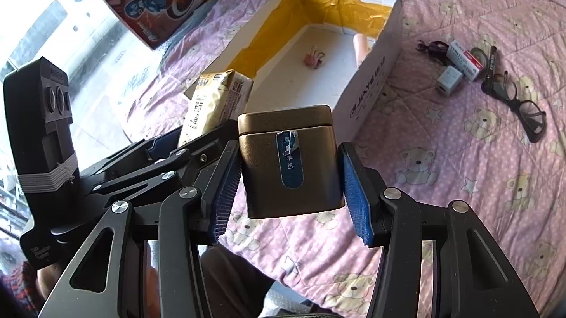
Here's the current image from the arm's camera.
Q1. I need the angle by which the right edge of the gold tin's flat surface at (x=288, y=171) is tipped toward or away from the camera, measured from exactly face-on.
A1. 2° toward

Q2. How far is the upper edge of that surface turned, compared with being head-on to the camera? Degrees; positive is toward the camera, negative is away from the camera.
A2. 6

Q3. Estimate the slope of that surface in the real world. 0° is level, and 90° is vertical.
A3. 30°

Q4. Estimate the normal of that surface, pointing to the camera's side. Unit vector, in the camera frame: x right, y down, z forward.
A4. [-0.05, 0.05, -1.00]

